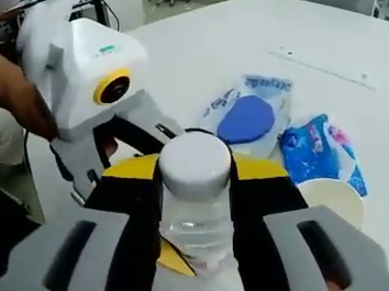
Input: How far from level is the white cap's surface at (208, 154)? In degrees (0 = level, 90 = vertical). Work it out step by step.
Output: Normal (right, down, forward): [0.00, -0.39, -0.92]
Up: [-0.07, -0.66, -0.75]
Result: 19 deg.
